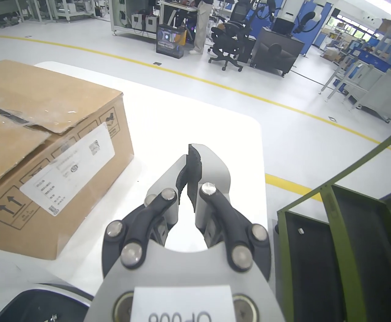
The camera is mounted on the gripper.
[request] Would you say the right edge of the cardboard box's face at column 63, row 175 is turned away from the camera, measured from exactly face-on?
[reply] Yes.
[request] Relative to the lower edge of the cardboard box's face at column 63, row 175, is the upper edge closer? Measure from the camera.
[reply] Yes.
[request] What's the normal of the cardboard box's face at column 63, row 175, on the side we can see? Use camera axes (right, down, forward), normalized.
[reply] x=0.94, y=0.33, z=-0.07
